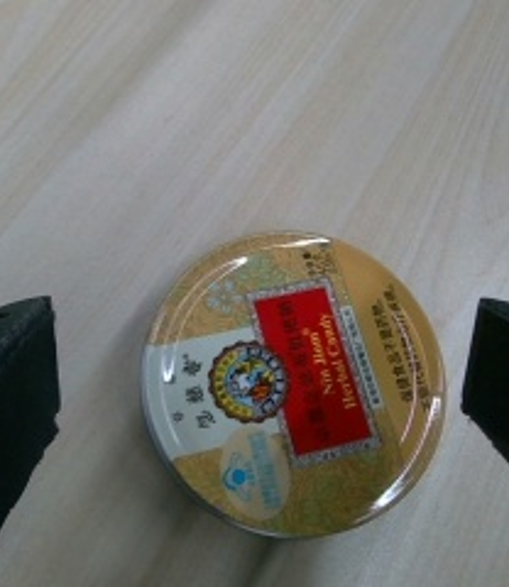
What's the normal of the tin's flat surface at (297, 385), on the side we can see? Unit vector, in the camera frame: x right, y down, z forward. (0.15, -0.32, -0.94)
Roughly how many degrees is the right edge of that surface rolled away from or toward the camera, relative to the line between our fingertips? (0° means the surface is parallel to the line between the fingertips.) 5° away
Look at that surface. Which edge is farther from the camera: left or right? right
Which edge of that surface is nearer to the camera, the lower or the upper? lower
